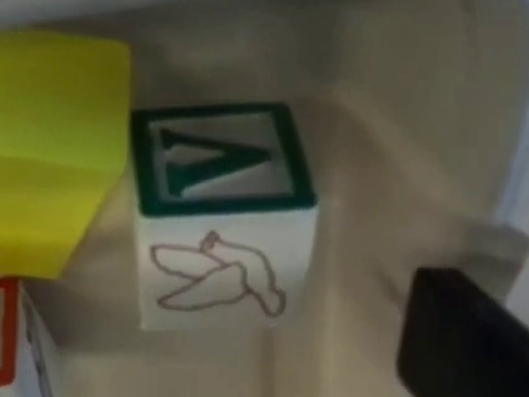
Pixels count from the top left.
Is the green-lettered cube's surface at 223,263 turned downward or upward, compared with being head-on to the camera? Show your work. Normal (right, down, forward): (0.14, 0.68, -0.71)
Result: Downward
